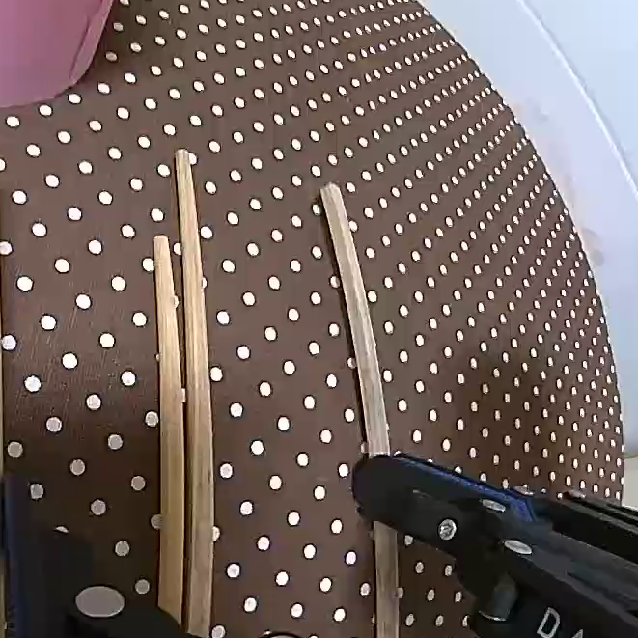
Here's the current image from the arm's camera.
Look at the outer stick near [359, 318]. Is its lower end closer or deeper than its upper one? closer
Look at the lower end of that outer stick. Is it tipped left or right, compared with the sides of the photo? right
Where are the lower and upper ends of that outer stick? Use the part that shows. [379, 454] and [326, 184]
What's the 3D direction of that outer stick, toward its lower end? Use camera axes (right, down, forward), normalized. (0.18, 0.95, -0.26)
